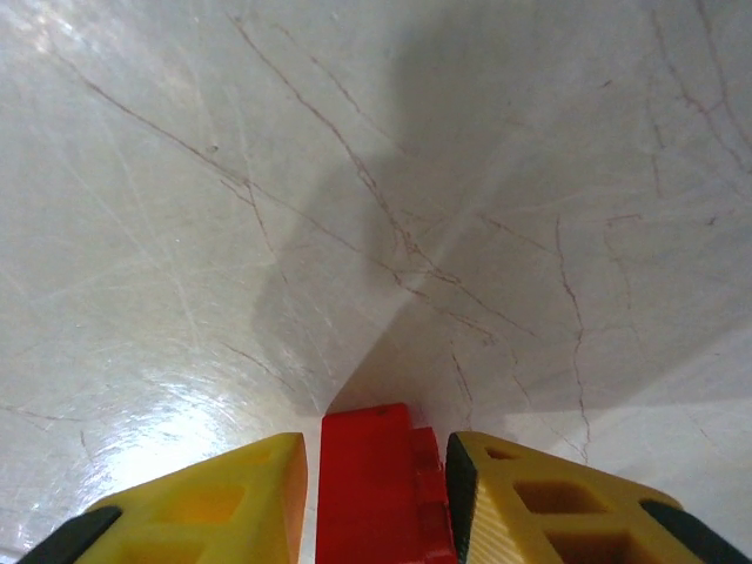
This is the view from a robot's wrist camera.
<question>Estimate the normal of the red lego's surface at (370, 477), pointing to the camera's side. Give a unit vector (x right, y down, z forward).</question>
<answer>(-0.14, -0.81, -0.57)</answer>
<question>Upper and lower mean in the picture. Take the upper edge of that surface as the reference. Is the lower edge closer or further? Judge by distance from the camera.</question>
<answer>Closer</answer>
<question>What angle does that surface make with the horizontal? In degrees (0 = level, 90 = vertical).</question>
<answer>84°</answer>
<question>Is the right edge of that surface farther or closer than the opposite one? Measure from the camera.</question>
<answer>Closer</answer>
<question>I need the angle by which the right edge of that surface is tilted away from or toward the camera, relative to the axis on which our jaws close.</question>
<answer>Toward the camera by 8°</answer>
